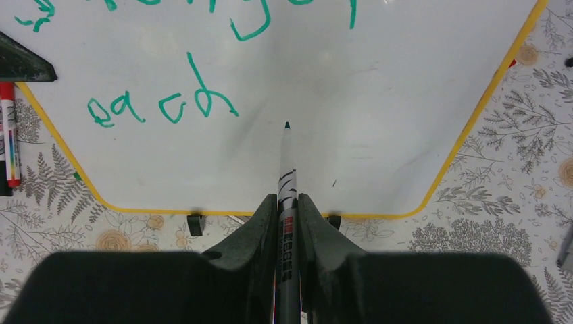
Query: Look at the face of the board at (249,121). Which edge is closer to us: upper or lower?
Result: Upper
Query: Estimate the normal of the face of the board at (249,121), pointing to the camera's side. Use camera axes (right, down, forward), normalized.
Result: (-0.01, 0.69, -0.72)
